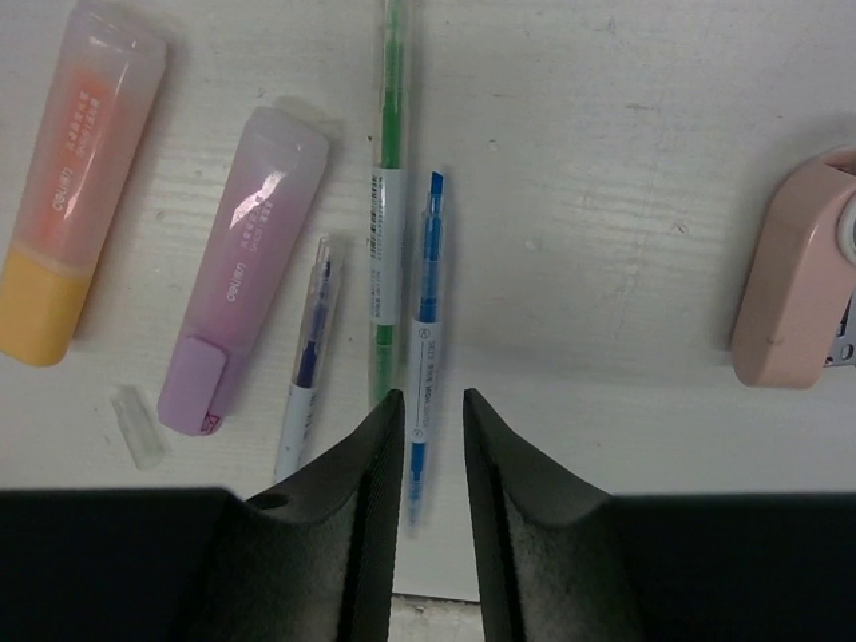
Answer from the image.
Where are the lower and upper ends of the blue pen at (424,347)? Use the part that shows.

(414,525) and (434,172)

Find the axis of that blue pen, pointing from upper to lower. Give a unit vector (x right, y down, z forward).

[-0.05, 0.89, 0.46]

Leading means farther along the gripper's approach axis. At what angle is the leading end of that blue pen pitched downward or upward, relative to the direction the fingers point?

Upward by 68 deg

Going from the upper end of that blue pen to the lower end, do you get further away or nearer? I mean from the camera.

Further away

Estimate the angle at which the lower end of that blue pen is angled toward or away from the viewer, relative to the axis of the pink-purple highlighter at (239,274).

Away from the viewer by 4 deg

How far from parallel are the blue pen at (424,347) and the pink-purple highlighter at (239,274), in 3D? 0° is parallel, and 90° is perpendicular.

21 deg

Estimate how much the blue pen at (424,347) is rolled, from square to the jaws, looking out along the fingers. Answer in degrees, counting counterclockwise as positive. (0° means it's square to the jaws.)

-4

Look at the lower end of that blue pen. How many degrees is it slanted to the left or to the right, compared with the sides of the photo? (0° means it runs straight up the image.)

To the left by 3 deg

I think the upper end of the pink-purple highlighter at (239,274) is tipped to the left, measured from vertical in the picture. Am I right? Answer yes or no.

No

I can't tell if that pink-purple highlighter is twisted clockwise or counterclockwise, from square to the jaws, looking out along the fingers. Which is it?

Clockwise

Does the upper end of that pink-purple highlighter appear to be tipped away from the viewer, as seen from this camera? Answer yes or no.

No

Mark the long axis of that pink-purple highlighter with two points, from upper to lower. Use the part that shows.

(289,116) and (189,434)

